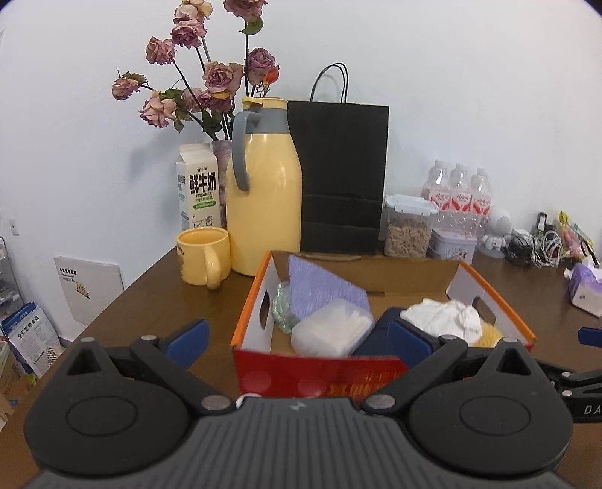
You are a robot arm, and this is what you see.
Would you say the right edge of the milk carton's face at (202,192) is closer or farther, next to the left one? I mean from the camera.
farther

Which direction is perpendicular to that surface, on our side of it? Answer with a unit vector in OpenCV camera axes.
(0.62, 0.29, -0.73)

